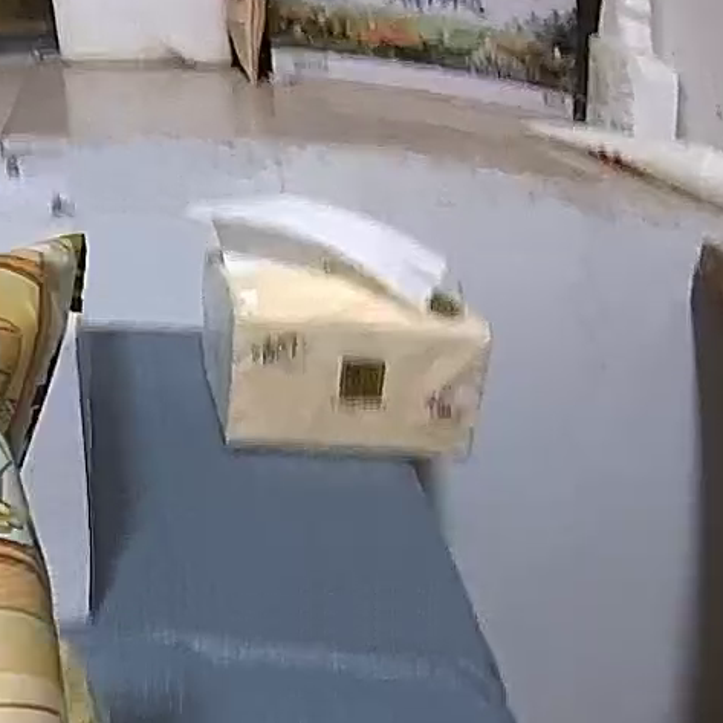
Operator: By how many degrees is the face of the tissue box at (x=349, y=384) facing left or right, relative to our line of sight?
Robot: Right by 15 deg
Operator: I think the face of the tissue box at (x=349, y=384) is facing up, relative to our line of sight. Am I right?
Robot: No
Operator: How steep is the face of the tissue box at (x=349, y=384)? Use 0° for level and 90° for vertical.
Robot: 90 deg
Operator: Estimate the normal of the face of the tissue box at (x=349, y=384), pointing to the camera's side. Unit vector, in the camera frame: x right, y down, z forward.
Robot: (0.25, 0.42, -0.87)
